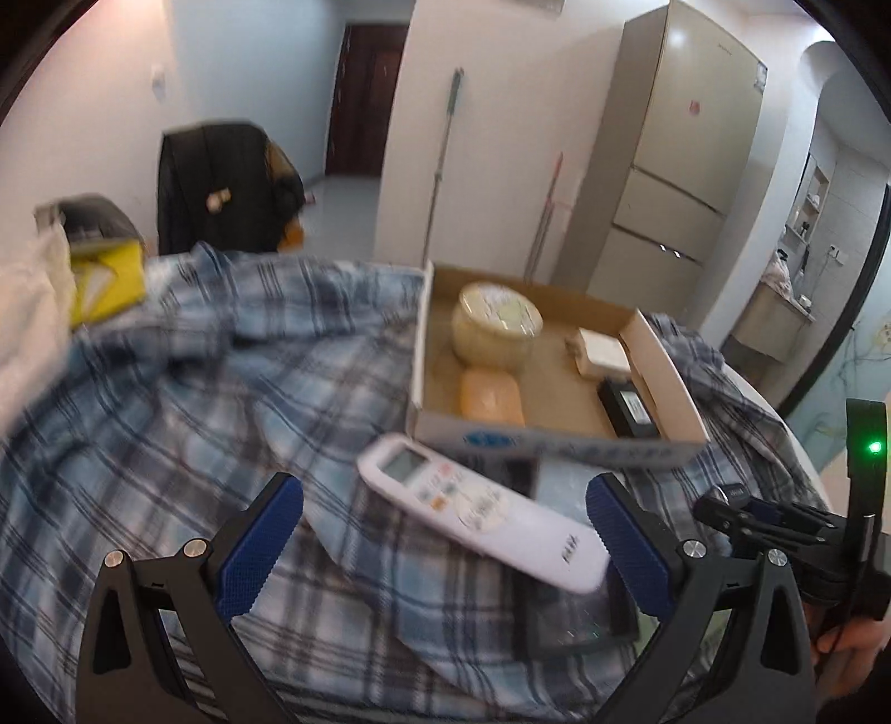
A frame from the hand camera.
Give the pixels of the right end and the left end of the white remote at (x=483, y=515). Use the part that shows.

(x=608, y=570) and (x=363, y=448)

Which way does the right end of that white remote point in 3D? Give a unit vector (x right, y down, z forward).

(0.85, 0.34, -0.39)

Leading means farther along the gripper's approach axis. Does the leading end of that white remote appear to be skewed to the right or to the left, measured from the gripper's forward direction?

Left

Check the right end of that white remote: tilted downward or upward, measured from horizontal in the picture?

Down

